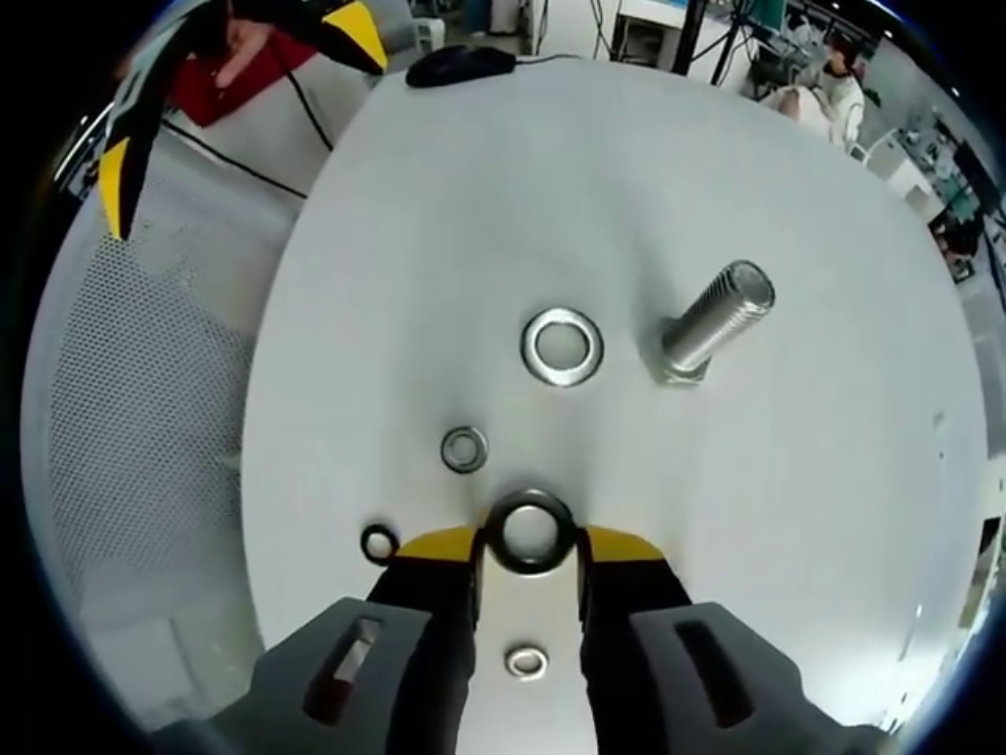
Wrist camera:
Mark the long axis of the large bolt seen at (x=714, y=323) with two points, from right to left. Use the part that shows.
(x=763, y=272) and (x=661, y=372)

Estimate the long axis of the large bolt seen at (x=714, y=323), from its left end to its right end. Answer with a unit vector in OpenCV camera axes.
[-0.03, -0.34, -0.94]

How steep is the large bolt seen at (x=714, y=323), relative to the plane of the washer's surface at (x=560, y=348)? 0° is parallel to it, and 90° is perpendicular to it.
86°

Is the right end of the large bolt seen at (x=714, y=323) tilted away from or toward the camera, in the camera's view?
toward

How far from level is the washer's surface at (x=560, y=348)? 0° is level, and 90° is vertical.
0°

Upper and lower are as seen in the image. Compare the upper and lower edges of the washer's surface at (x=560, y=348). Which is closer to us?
lower

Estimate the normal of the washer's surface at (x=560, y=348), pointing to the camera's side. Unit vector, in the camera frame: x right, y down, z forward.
[-0.06, -0.28, -0.96]

